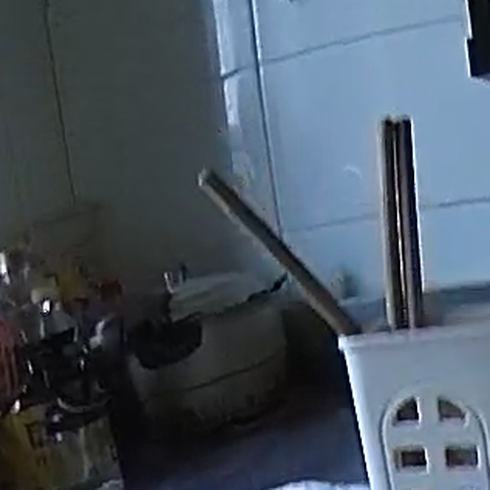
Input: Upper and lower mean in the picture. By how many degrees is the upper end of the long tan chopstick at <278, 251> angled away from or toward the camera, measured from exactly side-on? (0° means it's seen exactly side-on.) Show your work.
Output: Ends: upper <201, 171>; lower <355, 335>
Axis, lower to upper (right, down, forward): (-0.66, -0.75, -0.03)
Result: toward by 3 degrees
